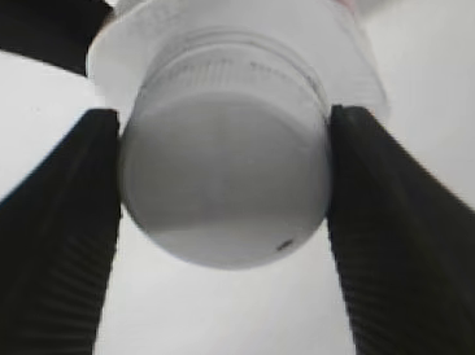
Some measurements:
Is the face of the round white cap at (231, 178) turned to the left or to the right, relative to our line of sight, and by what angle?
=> left by 5 degrees
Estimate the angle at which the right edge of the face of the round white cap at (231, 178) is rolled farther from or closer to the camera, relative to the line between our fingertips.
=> closer by 6 degrees
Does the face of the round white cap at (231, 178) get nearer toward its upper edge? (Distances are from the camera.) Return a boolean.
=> true
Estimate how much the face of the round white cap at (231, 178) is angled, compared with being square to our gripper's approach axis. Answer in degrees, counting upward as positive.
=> 18
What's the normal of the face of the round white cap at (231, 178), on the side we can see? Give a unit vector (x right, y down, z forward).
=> x=-0.07, y=0.35, z=-0.93
